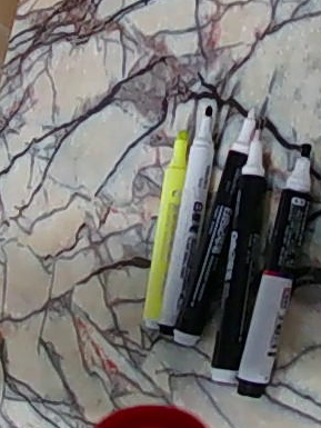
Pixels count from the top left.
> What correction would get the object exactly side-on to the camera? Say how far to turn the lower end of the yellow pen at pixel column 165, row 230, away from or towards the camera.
Turn it away from the camera by 7 degrees
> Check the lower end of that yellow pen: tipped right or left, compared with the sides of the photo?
Left
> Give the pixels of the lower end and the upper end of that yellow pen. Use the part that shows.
column 147, row 329 and column 182, row 130
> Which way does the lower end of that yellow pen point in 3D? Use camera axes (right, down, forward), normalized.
x=-0.17, y=0.98, z=-0.14
